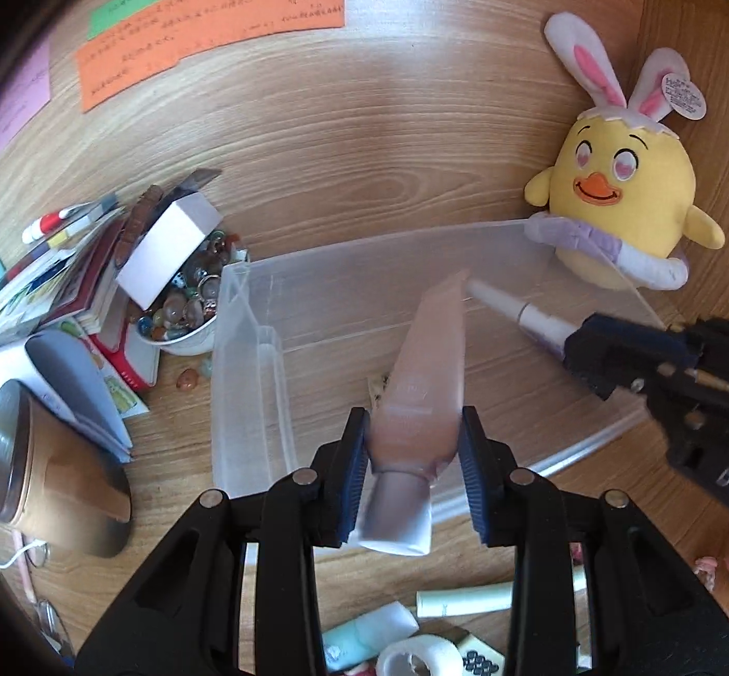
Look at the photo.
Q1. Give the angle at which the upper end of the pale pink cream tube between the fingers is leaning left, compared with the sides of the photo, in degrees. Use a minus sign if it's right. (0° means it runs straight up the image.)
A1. -14

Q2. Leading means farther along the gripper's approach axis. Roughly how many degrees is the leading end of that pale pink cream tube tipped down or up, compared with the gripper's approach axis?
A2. Up by 27 degrees.

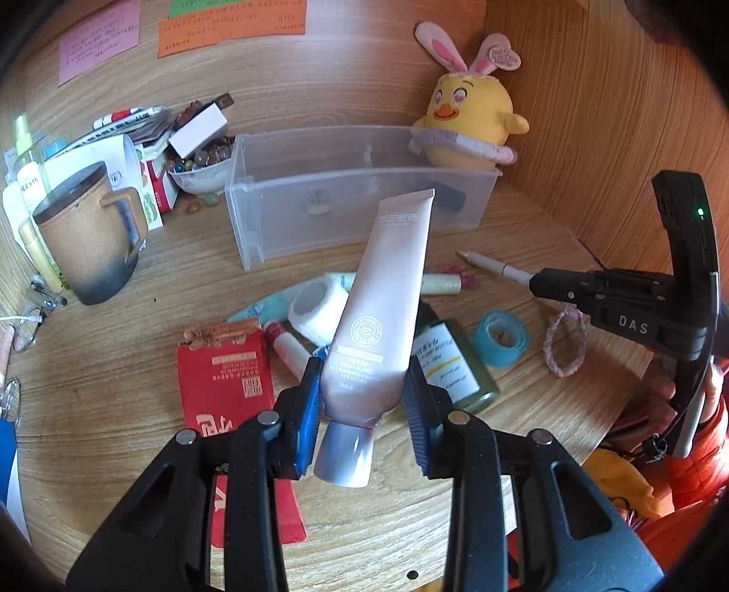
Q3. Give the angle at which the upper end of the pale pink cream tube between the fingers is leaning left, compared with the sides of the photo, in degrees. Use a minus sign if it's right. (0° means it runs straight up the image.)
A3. -14

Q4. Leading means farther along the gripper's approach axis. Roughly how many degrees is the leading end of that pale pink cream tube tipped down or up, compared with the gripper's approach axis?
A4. Up by 45 degrees.

